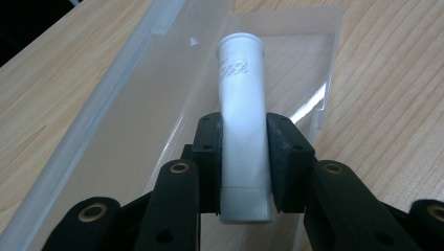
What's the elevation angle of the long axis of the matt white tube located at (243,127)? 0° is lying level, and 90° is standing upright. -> 7 degrees
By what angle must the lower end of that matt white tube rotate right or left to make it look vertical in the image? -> turn it left by 3 degrees
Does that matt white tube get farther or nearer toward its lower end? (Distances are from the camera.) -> nearer
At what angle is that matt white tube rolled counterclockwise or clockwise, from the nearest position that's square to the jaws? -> counterclockwise by 1 degree
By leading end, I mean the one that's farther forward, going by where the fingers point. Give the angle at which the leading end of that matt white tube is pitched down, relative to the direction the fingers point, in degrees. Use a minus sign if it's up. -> -51
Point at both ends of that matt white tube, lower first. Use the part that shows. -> (247,223) and (238,32)
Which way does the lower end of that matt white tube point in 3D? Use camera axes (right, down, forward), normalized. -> [0.01, 0.93, -0.37]
